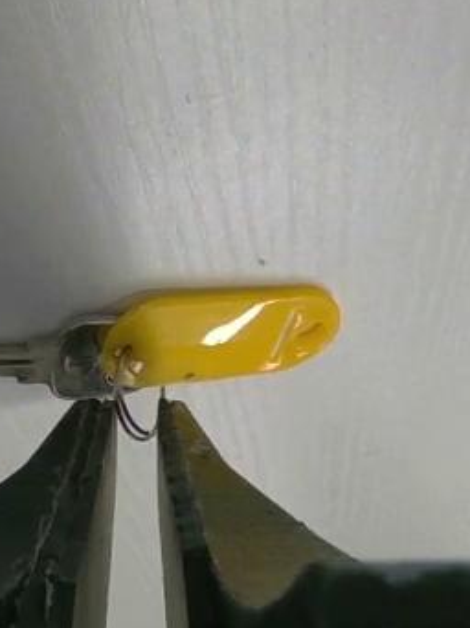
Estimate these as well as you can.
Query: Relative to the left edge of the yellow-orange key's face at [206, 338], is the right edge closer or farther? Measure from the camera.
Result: farther
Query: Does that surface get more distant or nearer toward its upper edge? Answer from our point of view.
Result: nearer
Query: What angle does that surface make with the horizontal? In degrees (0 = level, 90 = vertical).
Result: 9°
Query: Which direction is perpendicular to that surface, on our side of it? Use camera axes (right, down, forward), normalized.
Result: [0.32, 0.62, -0.72]
